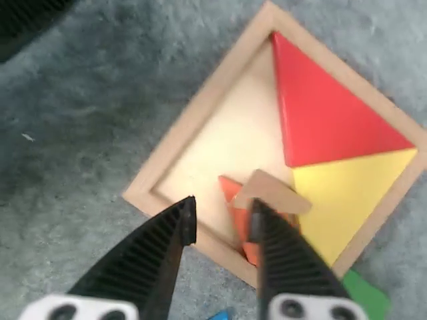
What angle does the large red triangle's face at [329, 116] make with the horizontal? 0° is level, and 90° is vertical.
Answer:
2°.
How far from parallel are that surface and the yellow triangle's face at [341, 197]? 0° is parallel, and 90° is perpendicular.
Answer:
1°.
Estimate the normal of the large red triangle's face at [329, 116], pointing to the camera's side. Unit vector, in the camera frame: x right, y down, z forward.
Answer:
[0.06, 0.08, -1.00]
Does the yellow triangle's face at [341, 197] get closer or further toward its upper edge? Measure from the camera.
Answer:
Closer.
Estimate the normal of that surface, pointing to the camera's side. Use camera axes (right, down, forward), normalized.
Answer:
[0.07, 0.08, -0.99]
